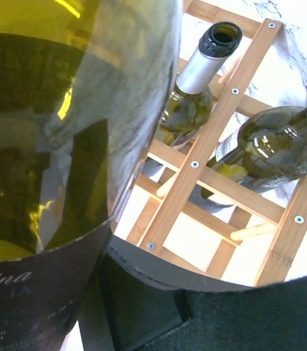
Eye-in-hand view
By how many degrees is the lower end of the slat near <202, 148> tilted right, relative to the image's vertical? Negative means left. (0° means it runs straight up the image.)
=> -29
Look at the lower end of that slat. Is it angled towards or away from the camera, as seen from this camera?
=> towards
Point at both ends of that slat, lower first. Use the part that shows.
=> <146, 250> and <274, 20>
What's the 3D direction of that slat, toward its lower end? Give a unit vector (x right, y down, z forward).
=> [-0.42, 0.81, -0.41]
